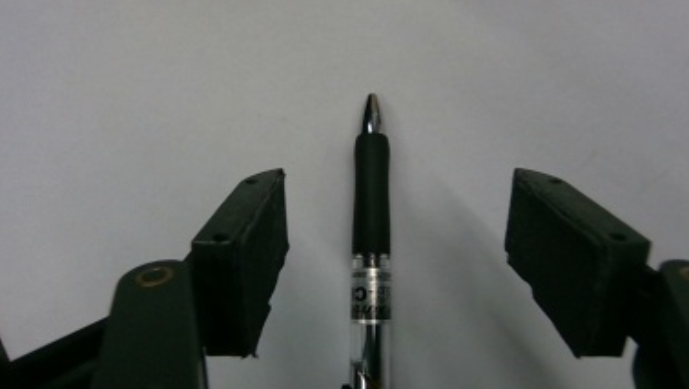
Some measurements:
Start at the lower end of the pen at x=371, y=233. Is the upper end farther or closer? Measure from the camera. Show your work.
Ends: upper x=372, y=94; lower x=369, y=388
Axis, lower to upper (right, down, forward): (0.03, -0.97, 0.26)
Result: farther
